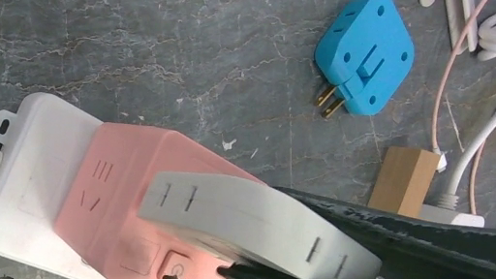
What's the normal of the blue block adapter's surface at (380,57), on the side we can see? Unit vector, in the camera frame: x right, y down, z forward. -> (0.65, 0.12, -0.75)
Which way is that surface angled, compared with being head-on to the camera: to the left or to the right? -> Right
